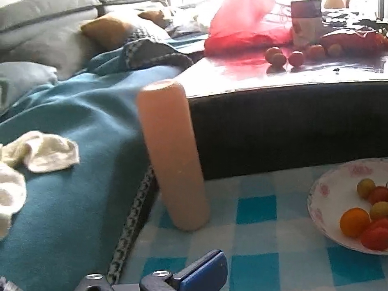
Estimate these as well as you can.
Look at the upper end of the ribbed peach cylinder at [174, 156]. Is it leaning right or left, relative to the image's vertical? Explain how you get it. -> Ends: upper [159, 81]; lower [195, 230]
Result: Left
